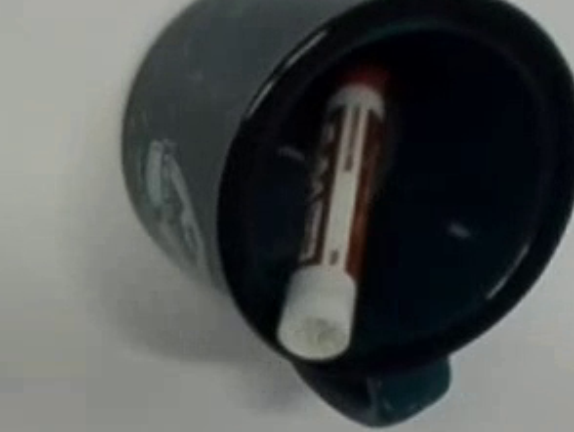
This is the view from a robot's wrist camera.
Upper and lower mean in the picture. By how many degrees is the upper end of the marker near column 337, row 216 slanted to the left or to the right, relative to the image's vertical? 11° right
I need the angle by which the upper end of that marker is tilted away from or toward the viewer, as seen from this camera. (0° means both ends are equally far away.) 46° away
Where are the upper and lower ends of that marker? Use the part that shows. column 366, row 66 and column 310, row 359
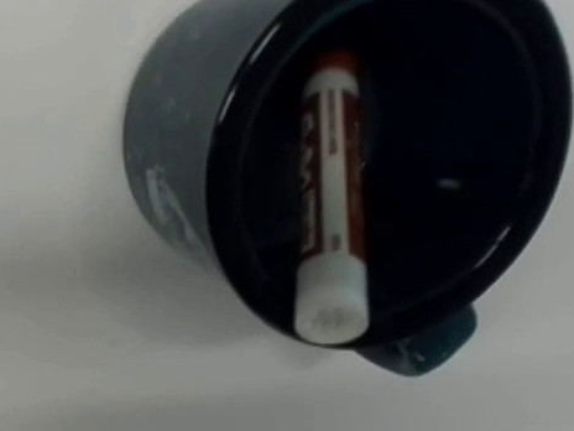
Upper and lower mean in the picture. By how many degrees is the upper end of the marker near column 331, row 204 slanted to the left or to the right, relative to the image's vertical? 0°
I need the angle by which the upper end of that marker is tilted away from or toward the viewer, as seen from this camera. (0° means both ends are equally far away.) 44° away
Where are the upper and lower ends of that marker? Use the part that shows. column 330, row 53 and column 332, row 345
